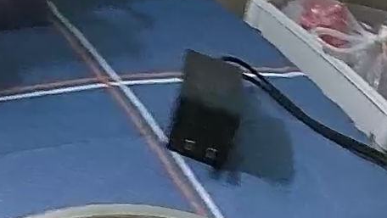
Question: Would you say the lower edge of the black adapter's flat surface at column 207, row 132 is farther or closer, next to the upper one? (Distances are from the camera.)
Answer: Farther.

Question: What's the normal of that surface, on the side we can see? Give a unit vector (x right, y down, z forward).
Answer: (-0.06, 0.50, -0.87)

